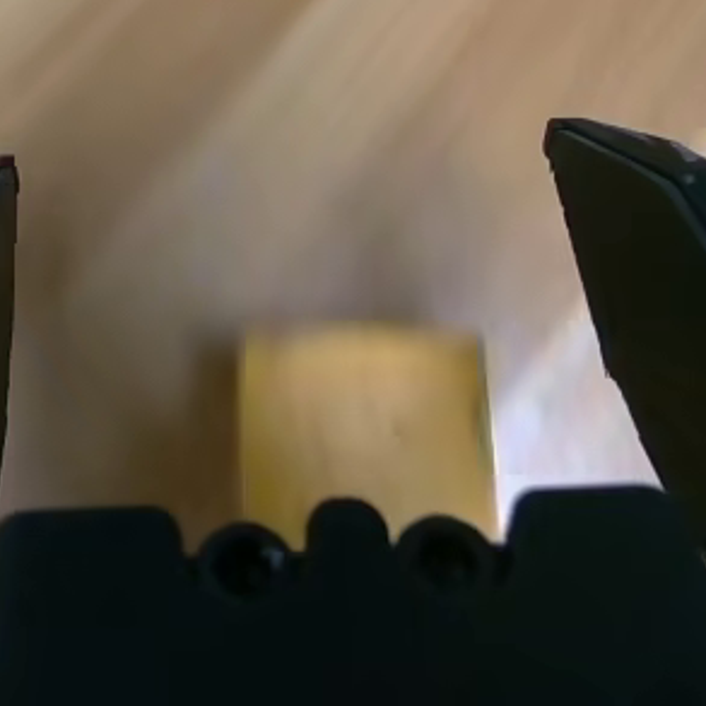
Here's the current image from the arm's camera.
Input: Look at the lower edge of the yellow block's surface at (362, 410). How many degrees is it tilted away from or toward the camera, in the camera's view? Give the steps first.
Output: Normal (right, down, forward): x=0.14, y=-0.10, z=-0.99
Result: 2 deg toward the camera
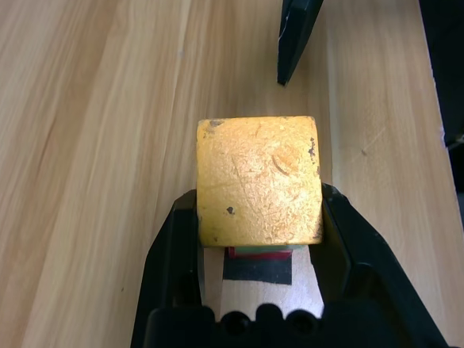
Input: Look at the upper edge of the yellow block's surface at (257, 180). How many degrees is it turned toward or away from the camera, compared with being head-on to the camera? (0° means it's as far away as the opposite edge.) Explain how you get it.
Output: Normal (right, down, forward): x=-0.01, y=-0.15, z=-0.99
Result: 8 deg away from the camera
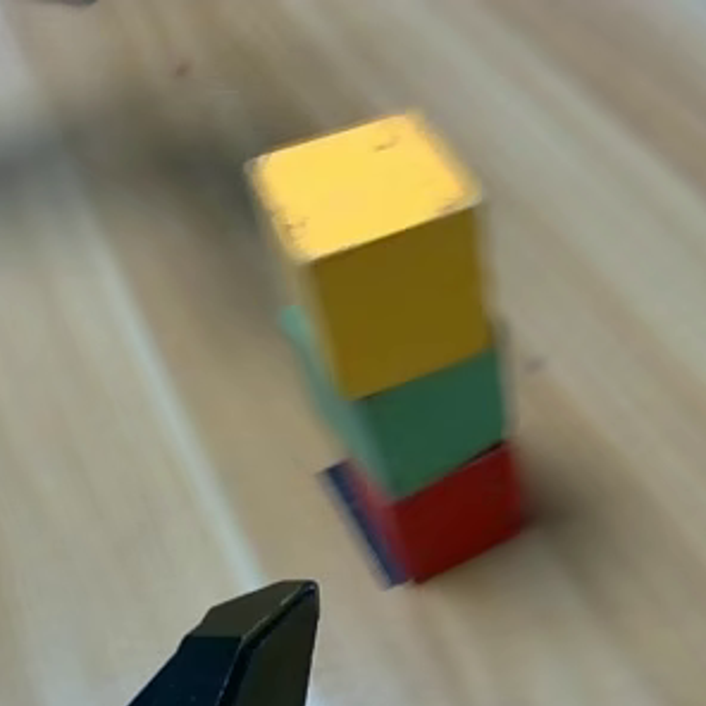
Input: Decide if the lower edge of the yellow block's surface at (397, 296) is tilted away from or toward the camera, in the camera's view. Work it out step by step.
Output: Normal (right, down, forward): x=0.33, y=0.53, z=-0.78
Result: away from the camera
